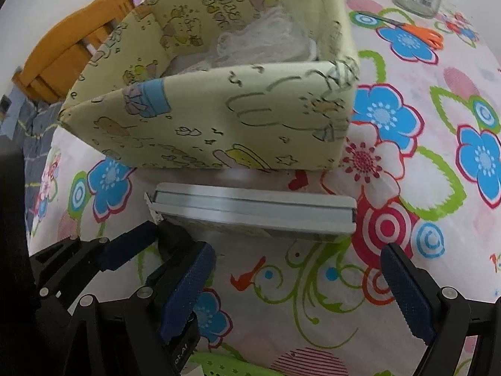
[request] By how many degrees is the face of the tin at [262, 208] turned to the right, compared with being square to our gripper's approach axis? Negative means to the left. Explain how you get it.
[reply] Normal (right, down, forward): (-0.25, -0.28, -0.93)
Fingers: (0.19, -0.28, 0.94)
Result: -4
